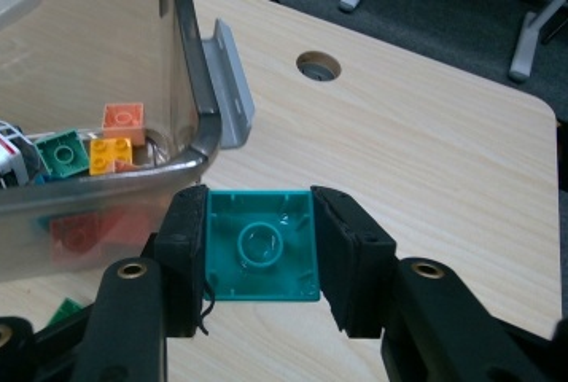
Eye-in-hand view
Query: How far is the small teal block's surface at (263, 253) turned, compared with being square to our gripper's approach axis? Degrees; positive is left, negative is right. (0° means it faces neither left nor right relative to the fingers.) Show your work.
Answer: Normal (right, down, forward): (0.11, -0.41, -0.90)
Fingers: (-0.15, -0.29, 0.94)
Result: 3
